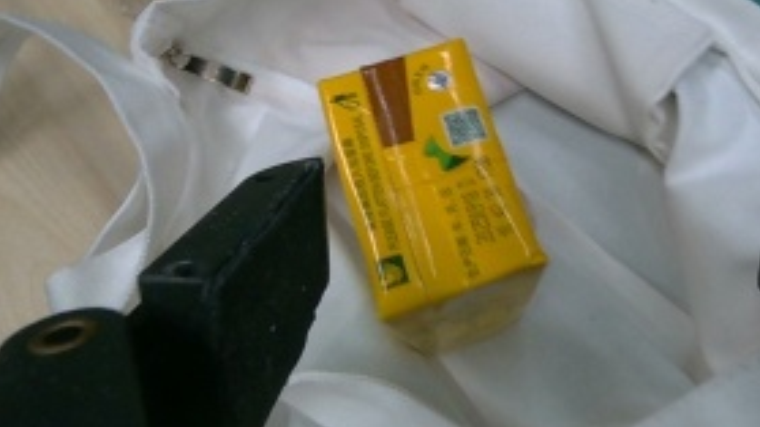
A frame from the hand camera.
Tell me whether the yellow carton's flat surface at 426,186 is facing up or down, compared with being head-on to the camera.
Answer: Up
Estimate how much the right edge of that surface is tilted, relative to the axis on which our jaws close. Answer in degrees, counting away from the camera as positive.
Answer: 1
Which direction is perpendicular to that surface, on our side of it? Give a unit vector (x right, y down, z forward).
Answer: x=-0.14, y=-0.28, z=-0.95
